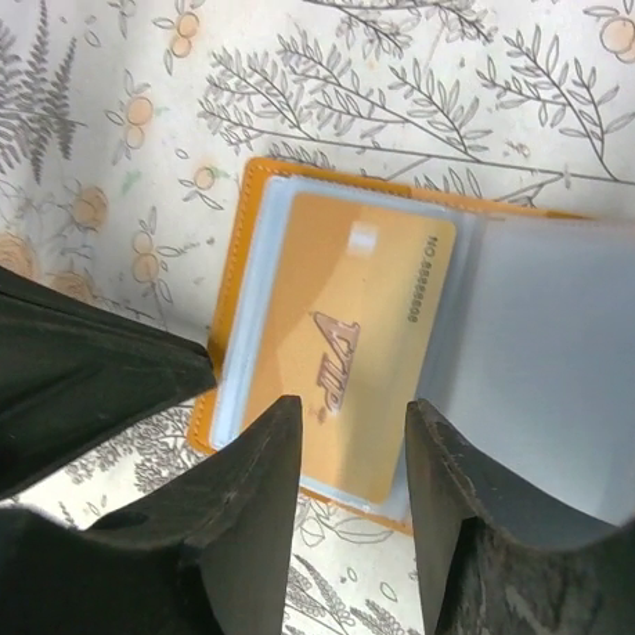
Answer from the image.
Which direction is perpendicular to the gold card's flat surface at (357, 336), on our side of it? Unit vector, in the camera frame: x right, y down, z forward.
[-0.47, 0.01, -0.88]
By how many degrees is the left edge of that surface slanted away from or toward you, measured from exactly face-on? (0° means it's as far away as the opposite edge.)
24° away
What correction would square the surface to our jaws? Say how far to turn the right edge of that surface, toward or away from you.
turn it 24° away from me
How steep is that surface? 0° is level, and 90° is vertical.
2°
